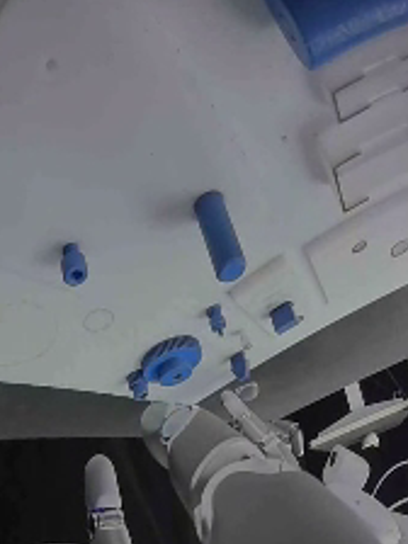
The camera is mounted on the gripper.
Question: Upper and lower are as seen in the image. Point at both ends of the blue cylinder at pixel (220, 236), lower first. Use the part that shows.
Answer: (234, 280) and (204, 193)

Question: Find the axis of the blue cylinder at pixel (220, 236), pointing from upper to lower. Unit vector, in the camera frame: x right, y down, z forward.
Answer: x=0.31, y=0.82, z=-0.48

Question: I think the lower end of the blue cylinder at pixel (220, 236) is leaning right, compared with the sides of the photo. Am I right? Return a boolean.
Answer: True

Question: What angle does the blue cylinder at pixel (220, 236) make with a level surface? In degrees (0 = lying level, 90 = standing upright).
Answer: 87 deg.

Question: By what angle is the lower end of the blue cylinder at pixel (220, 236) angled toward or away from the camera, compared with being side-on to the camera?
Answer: 33 deg toward the camera.

